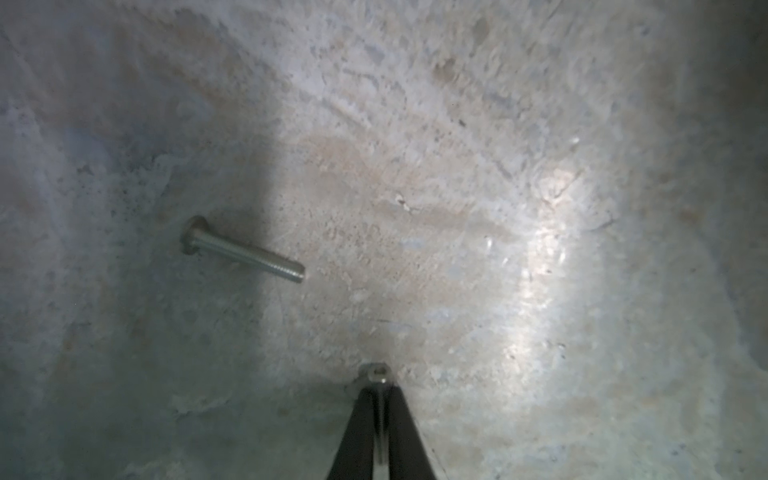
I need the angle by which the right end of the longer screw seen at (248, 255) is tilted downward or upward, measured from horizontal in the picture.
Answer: 20 deg down.
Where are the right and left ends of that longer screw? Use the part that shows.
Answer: (304, 275) and (182, 231)
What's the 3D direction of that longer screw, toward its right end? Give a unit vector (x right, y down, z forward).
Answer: x=0.94, y=0.33, z=0.05
